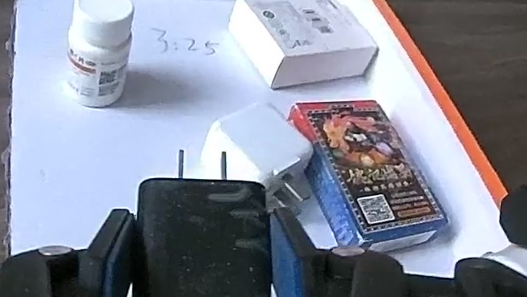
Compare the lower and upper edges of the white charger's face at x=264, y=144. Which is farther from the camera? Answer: Upper
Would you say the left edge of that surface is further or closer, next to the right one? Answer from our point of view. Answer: Closer
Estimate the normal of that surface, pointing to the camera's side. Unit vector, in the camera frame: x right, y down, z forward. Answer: (0.26, -0.67, -0.70)
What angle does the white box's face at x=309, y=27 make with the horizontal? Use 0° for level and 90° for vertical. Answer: 2 deg
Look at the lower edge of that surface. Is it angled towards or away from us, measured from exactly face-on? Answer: Towards
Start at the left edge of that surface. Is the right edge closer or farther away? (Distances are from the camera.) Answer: Farther away
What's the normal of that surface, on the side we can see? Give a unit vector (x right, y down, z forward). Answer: (0.32, -0.63, -0.70)
